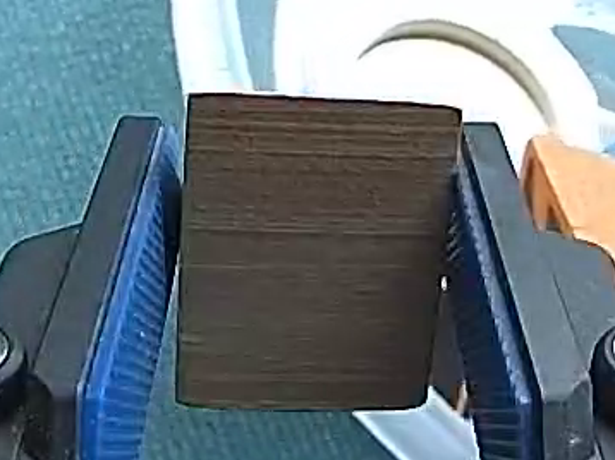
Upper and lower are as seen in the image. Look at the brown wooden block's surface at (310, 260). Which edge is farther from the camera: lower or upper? The lower edge.
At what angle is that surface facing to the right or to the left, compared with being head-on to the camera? 2° to the right.
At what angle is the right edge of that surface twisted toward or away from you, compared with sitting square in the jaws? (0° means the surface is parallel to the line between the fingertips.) 1° away from me.
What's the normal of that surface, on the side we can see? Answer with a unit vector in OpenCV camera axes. (0.04, 0.40, -0.92)
